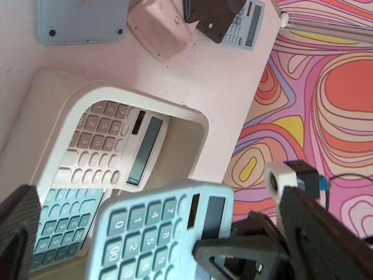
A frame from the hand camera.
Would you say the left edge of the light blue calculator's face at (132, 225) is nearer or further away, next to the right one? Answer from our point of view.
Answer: Nearer.
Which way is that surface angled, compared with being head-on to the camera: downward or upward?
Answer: Down.
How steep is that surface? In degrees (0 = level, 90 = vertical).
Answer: 20 deg.
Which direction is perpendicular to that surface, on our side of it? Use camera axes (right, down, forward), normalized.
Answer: x=0.55, y=0.32, z=-0.77
